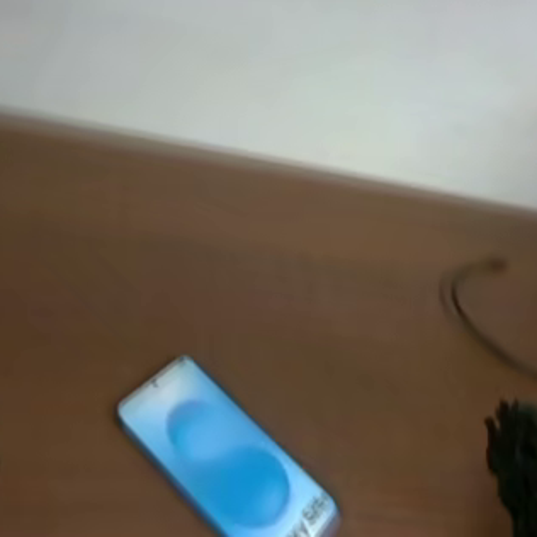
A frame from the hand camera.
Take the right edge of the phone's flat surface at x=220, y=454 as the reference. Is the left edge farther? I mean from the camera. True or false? False.
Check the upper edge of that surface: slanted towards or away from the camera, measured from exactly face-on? Away.
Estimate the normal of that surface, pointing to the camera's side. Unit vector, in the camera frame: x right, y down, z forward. [0.28, -0.65, -0.71]
